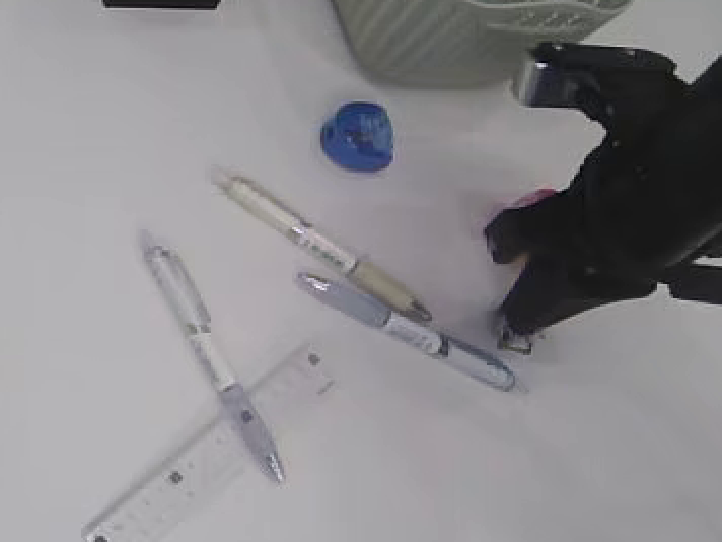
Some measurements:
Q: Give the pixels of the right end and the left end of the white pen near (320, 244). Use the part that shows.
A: (431, 318) and (212, 172)
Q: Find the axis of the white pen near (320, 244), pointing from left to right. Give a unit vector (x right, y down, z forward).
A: [0.80, 0.56, 0.22]
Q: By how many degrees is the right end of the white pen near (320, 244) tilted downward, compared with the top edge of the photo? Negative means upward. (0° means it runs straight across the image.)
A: 34
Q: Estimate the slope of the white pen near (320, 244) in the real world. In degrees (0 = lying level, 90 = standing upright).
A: 1°
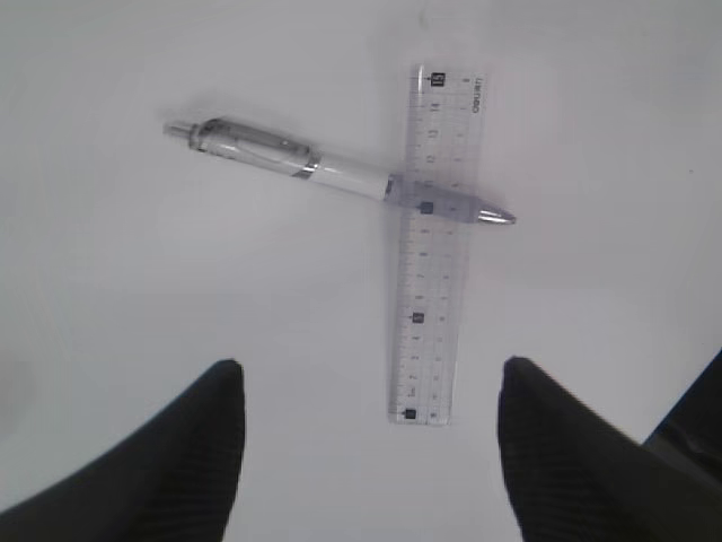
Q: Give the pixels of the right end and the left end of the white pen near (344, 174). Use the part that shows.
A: (514, 224) and (166, 121)
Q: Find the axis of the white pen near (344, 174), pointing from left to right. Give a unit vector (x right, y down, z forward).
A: [0.96, 0.28, 0.03]
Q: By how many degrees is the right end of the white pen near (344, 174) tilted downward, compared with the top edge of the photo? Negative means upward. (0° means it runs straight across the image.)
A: 17
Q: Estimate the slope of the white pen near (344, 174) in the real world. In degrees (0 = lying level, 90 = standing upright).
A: 0°
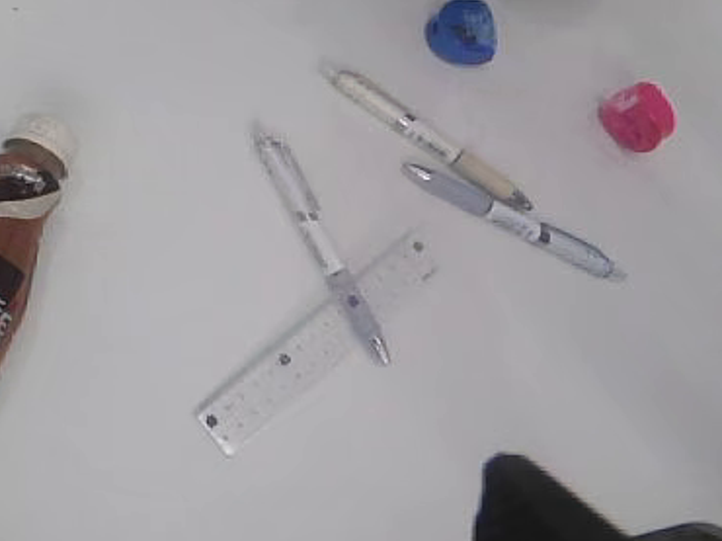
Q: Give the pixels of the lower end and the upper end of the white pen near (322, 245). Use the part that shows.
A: (384, 365) and (261, 126)
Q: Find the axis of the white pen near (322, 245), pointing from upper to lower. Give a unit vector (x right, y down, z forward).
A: [0.46, 0.89, -0.07]
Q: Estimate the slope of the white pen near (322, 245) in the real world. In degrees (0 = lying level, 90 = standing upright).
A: 0°
